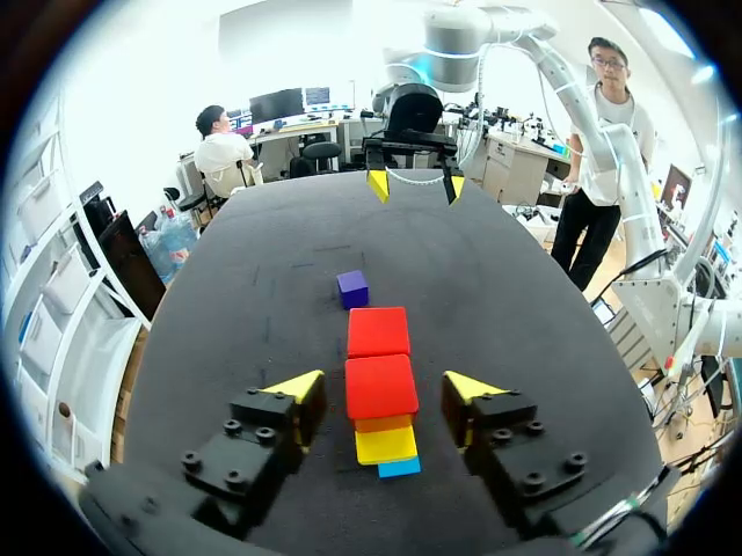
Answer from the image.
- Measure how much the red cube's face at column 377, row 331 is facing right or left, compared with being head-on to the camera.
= 0 deg
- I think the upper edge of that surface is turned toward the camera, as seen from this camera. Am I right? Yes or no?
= No
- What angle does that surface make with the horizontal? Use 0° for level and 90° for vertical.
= 0 deg
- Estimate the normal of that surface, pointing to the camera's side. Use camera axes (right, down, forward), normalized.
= (-0.02, -0.74, -0.67)
